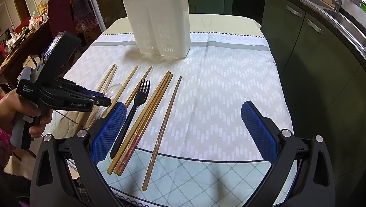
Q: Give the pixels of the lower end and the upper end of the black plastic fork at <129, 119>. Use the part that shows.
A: <111, 158> and <149, 80>
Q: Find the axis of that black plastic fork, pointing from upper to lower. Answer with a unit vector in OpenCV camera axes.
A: (-0.26, 0.83, -0.48)
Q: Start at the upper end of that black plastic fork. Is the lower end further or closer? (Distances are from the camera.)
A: closer
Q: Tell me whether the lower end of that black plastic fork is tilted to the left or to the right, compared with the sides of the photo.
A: left
